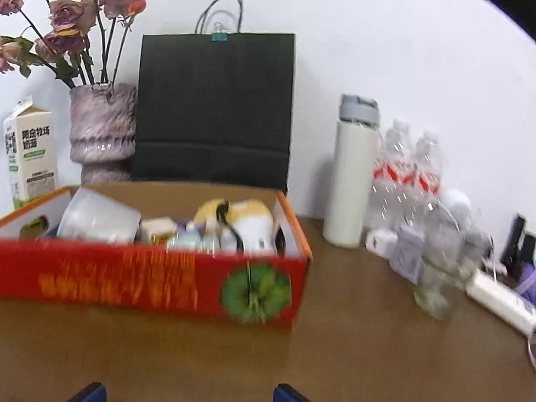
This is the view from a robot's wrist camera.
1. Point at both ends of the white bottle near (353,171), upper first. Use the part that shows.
(359,96) and (341,246)
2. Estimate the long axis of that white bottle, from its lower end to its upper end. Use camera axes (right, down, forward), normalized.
x=0.09, y=-0.97, z=-0.21
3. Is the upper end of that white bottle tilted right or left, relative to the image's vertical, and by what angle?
7° right
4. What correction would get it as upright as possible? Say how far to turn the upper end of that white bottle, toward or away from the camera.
turn it 1° toward the camera
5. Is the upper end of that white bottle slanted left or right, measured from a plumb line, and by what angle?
2° left
